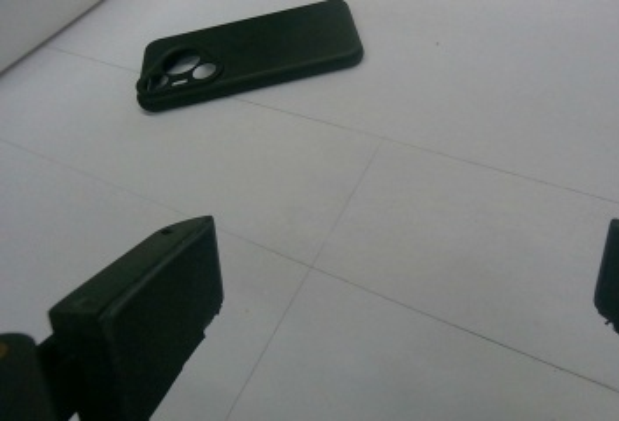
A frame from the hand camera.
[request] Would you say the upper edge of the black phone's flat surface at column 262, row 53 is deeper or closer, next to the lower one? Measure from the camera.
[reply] Deeper
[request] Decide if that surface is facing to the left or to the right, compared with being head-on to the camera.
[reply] Left
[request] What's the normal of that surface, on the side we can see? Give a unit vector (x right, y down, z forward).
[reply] [-0.23, -0.50, -0.83]
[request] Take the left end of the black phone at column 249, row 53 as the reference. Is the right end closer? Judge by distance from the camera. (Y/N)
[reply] Y
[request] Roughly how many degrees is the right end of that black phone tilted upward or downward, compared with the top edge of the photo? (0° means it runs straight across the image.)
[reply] Up by 12 deg
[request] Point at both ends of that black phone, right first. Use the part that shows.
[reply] column 358, row 30 and column 129, row 80
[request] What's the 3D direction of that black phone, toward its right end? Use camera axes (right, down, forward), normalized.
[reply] [0.97, -0.22, -0.14]
